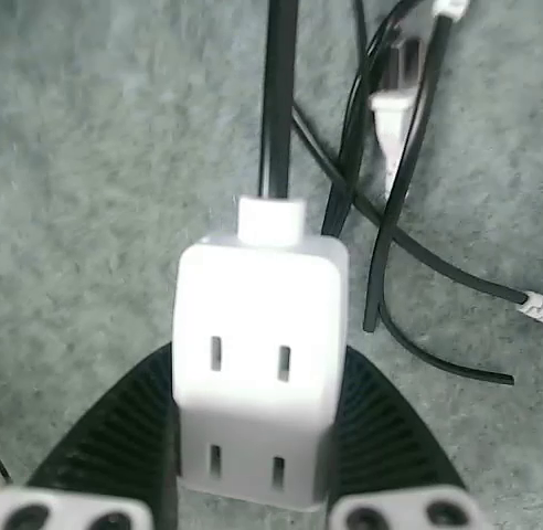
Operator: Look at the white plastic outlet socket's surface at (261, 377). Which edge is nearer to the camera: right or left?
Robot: the right edge
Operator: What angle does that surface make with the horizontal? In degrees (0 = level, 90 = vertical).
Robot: 16°
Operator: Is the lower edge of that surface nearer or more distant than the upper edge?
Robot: more distant
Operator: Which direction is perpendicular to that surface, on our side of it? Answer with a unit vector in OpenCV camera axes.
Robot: x=-0.16, y=0.20, z=-0.97
